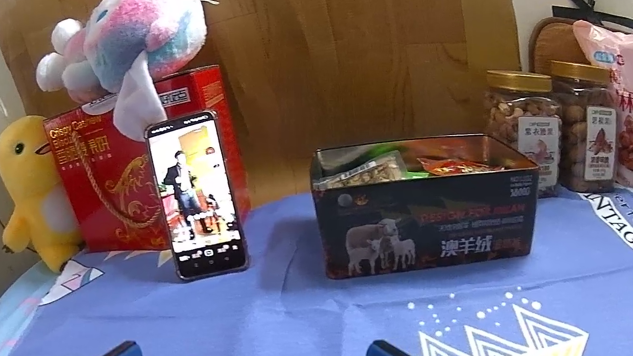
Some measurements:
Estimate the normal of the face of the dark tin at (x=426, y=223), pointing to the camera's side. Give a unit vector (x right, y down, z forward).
[0.00, 0.32, -0.95]
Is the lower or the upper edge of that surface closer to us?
upper
